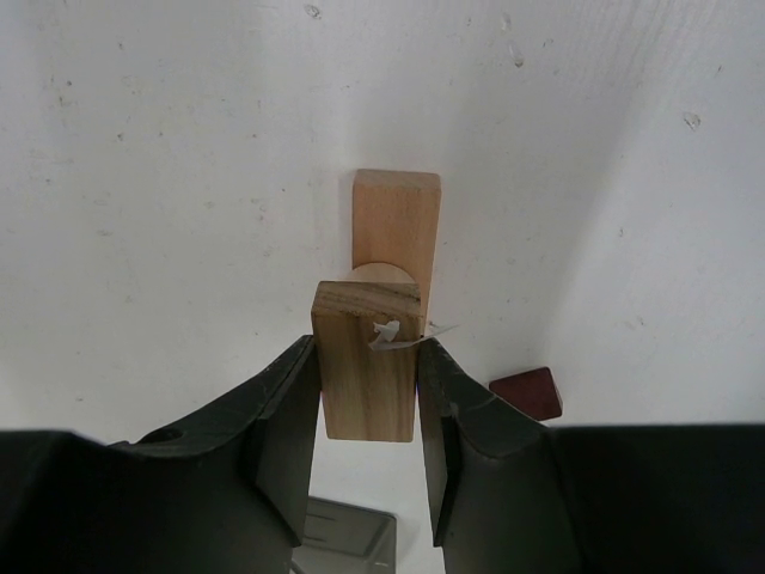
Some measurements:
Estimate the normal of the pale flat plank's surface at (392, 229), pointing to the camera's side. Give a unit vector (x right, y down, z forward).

x=-0.06, y=0.55, z=-0.83

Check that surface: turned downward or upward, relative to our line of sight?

Down.

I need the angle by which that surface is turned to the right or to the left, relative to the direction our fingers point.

4° left.

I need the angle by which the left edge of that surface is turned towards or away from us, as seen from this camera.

3° away.

